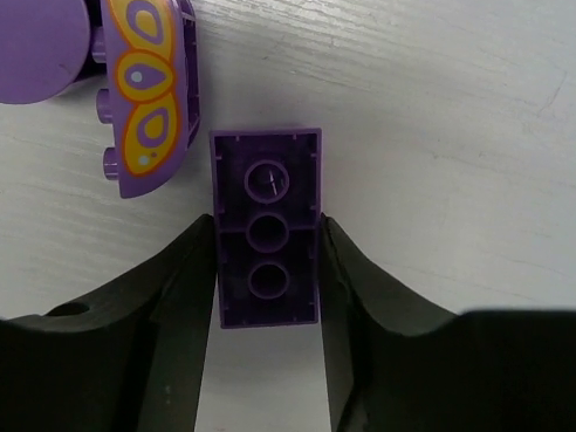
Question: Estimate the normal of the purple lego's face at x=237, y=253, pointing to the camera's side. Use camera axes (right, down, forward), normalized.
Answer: [0.10, 0.28, -0.96]

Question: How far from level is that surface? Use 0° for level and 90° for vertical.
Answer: 5°

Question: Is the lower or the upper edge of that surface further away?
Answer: The lower edge

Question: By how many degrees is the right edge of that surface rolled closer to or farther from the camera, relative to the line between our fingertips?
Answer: Farther from the camera by 6°

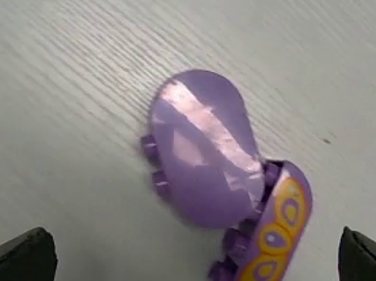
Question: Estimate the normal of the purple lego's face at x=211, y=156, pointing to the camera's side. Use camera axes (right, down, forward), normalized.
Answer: [0.08, -0.01, -1.00]

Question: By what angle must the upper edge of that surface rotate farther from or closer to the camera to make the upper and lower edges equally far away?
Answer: Turn it farther from the camera by 1°

